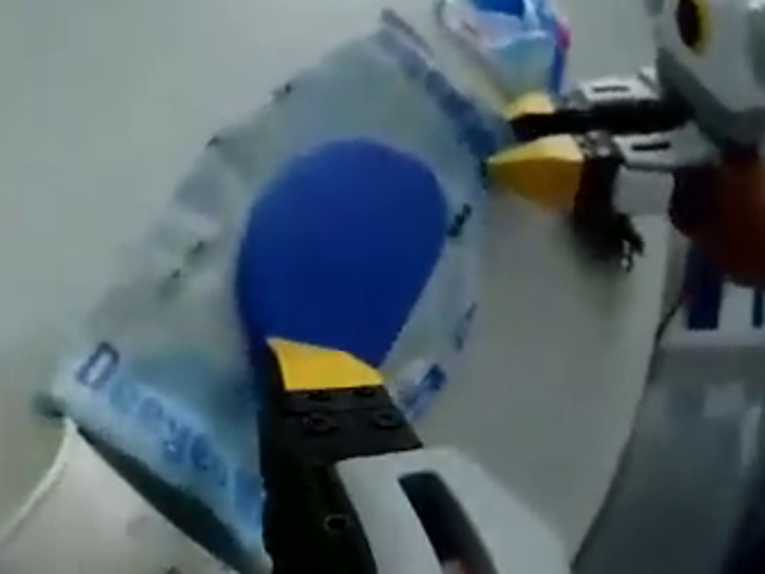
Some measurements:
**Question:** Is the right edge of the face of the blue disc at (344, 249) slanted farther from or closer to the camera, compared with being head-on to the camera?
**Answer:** farther

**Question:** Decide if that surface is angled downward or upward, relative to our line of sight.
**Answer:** up

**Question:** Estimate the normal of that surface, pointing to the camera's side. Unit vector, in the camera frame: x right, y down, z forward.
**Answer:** x=0.64, y=-0.12, z=-0.76

